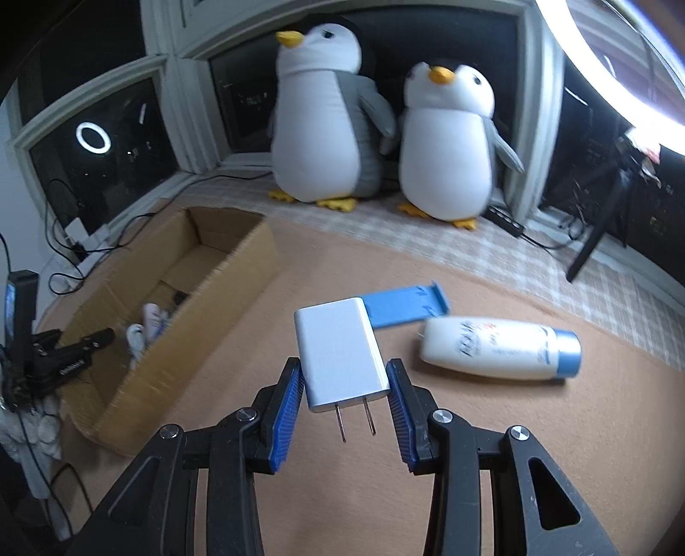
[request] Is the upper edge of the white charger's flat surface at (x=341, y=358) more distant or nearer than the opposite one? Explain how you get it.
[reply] Normal (right, down, forward): (-0.06, -0.52, -0.85)
Result: More distant
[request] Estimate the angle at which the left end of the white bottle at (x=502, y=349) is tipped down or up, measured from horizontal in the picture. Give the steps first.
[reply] Ends: left (x=422, y=339); right (x=581, y=356)
Result: Up by 6 deg
